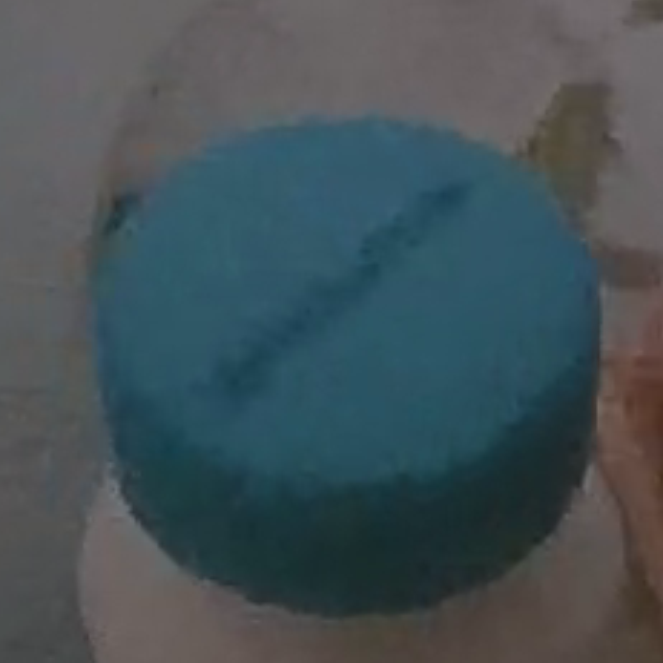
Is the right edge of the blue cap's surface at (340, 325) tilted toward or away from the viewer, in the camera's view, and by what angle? 4 deg away
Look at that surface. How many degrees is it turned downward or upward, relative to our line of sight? 31 deg up
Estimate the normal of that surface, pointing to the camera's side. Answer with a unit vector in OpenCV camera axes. (0.06, -0.51, -0.86)
